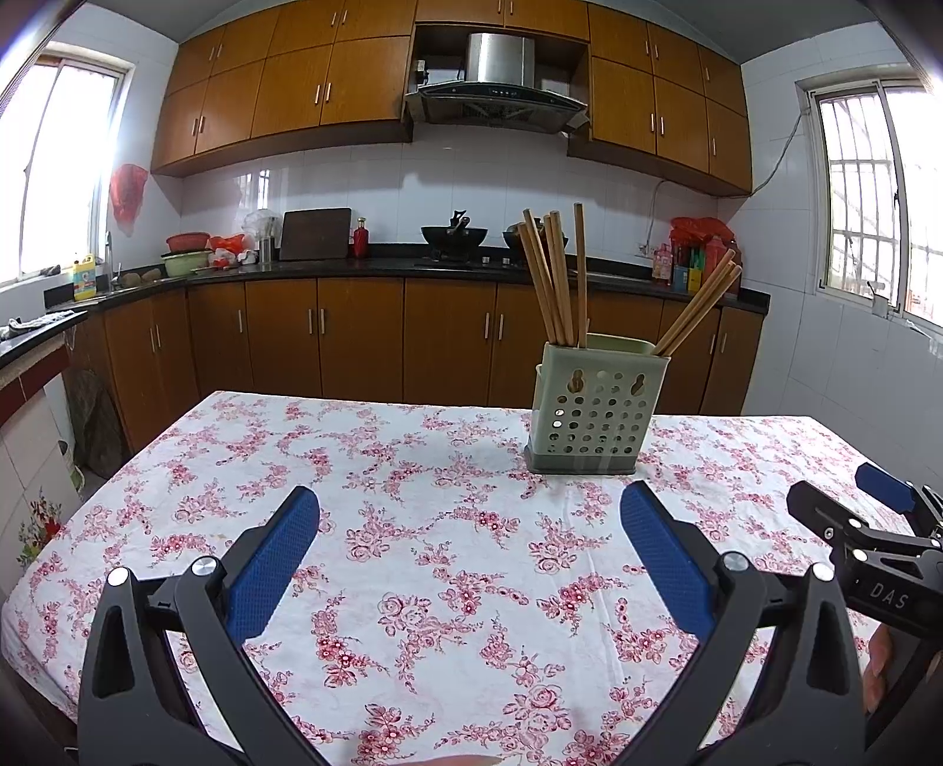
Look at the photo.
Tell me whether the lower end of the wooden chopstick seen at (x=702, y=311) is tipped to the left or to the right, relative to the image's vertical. Left
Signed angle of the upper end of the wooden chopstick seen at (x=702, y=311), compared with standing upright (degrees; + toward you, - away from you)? 0
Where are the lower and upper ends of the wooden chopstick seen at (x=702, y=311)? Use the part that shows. (x=664, y=357) and (x=738, y=265)
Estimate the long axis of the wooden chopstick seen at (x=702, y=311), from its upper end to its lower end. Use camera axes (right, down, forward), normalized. x=-0.44, y=0.69, z=0.58
